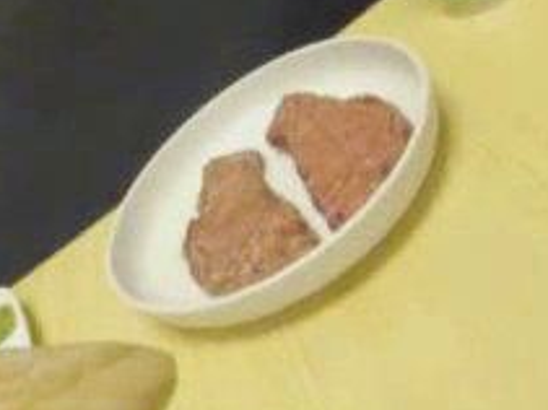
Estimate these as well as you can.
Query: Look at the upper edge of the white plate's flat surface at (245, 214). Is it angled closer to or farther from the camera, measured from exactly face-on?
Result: farther
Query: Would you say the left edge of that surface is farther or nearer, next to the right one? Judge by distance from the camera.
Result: farther
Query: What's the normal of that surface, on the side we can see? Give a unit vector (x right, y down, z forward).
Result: x=-0.54, y=-0.62, z=-0.56
